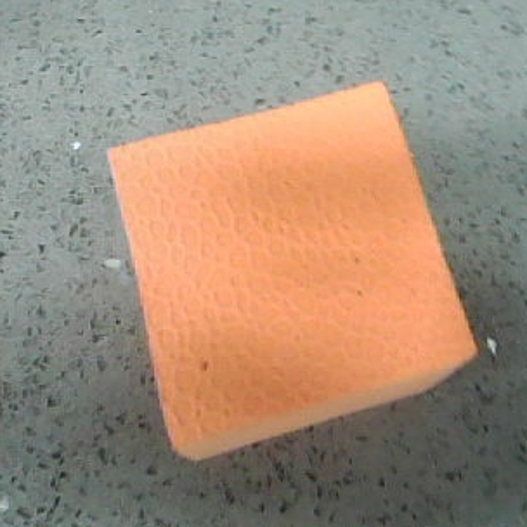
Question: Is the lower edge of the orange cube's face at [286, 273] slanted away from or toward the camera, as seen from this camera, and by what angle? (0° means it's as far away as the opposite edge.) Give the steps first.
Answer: Normal (right, down, forward): x=0.02, y=-0.24, z=-0.97
Result: toward by 13°

